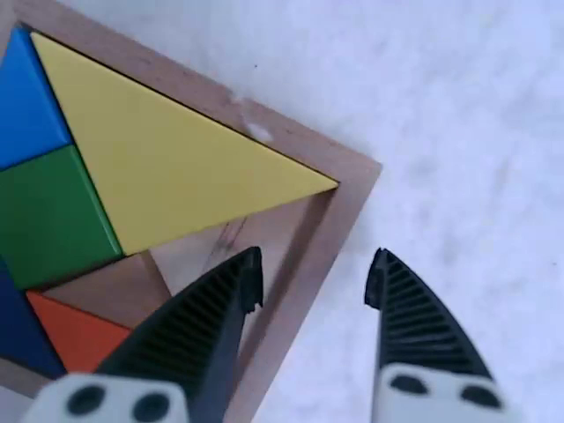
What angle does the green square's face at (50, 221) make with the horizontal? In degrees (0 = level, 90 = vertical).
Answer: 1 degree
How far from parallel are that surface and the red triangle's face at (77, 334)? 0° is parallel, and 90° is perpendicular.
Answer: 3 degrees
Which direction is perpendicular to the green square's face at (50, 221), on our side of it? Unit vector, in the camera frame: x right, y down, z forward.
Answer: [-0.05, 0.16, -0.99]
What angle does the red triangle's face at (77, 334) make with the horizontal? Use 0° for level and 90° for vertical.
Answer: 2 degrees
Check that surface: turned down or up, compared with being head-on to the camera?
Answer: down
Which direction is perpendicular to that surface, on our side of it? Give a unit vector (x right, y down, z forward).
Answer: [-0.01, 0.18, -0.98]
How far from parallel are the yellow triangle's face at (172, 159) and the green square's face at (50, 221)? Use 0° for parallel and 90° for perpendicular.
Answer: 1 degree
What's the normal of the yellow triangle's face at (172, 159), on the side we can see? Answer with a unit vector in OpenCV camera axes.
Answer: [-0.04, 0.16, -0.99]
